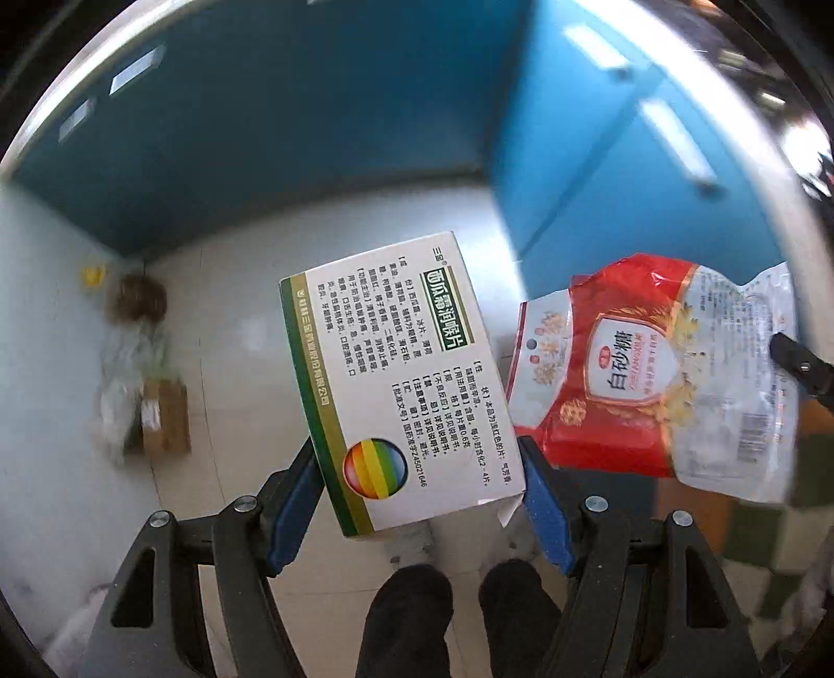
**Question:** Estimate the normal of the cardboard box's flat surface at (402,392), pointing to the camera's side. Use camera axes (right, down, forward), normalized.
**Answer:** x=0.00, y=-0.18, z=-0.98

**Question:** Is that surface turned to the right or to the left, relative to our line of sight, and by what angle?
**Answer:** left by 3°

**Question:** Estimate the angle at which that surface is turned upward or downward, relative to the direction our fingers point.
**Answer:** up by 23°

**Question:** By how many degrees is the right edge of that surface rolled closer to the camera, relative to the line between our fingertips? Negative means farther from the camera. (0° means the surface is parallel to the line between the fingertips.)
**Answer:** 1

